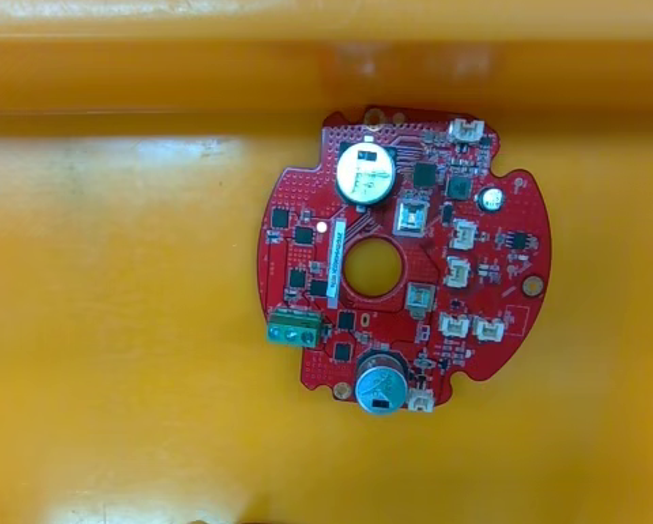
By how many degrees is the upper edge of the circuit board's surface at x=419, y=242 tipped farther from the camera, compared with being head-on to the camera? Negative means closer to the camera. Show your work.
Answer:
Normal (right, down, forward): (-0.08, 0.11, -0.99)
Result: -5
